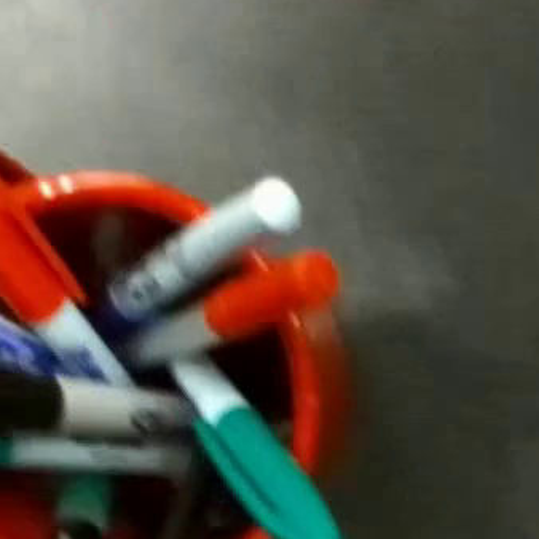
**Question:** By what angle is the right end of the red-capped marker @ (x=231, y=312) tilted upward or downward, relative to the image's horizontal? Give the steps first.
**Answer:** Ends: right (x=335, y=265); left (x=127, y=360)
Result: Up by 24 deg.

